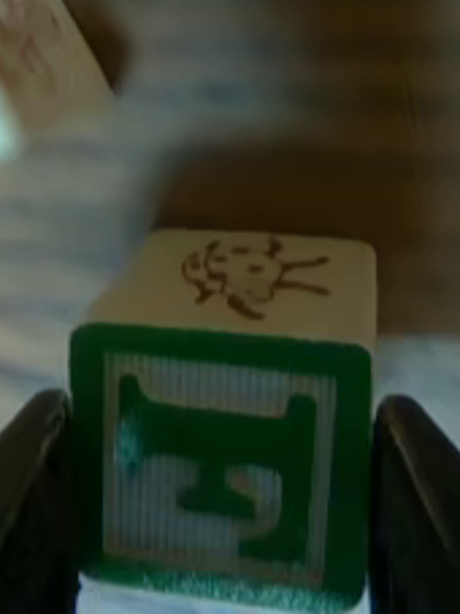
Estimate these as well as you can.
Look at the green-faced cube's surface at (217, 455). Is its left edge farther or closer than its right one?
Farther
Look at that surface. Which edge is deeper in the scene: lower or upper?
Lower
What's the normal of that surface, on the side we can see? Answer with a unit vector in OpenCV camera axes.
x=-0.14, y=0.32, z=-0.94
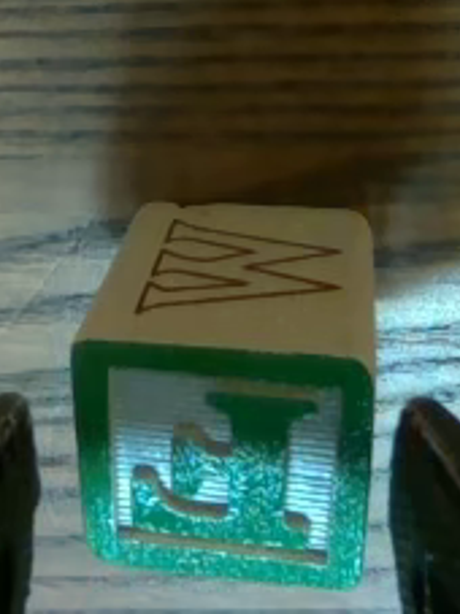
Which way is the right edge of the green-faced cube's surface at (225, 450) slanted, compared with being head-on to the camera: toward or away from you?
Toward
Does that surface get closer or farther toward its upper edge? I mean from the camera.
Closer
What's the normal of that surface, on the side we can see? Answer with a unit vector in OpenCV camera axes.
x=-0.15, y=0.46, z=-0.88
